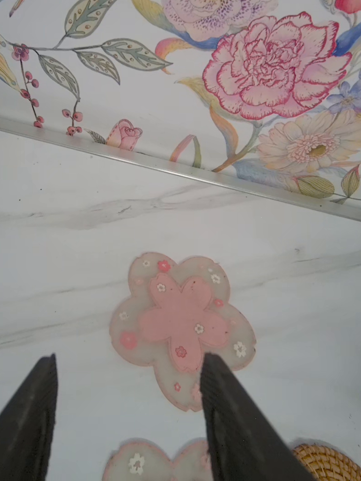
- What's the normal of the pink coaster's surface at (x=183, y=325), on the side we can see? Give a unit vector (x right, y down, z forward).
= (0.26, -0.52, -0.81)
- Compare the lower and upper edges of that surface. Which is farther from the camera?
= upper
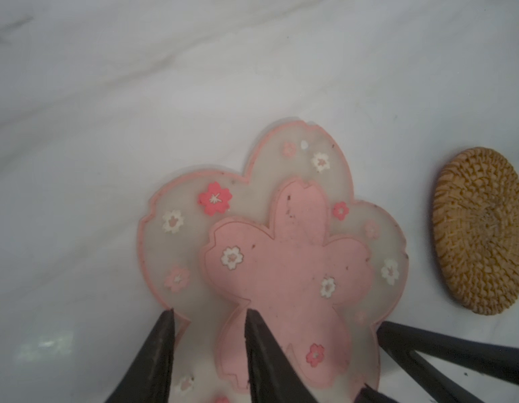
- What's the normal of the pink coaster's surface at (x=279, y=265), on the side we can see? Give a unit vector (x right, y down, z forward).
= (0.46, -0.04, -0.89)
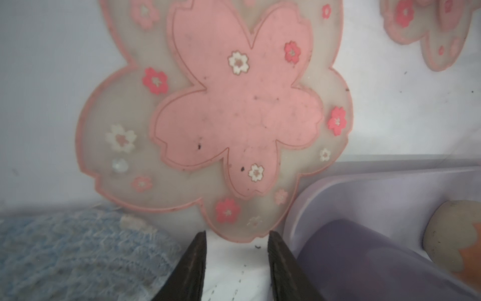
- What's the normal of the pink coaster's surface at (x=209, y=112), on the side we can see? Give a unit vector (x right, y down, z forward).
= (0.36, 0.24, -0.90)
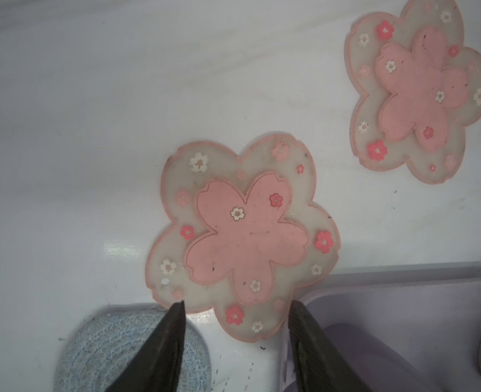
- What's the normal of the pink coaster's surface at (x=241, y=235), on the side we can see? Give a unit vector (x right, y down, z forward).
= (0.20, 0.10, -0.97)
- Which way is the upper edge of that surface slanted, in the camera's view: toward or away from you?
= toward
